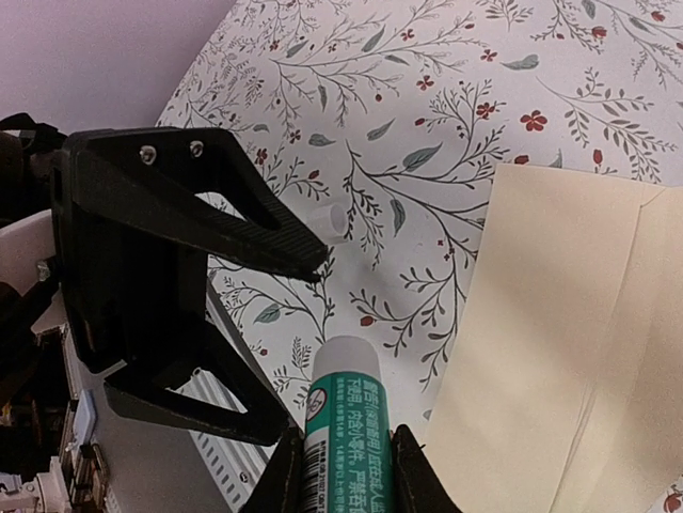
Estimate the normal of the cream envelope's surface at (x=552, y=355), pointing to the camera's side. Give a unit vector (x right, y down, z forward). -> x=-0.57, y=-0.19, z=-0.80
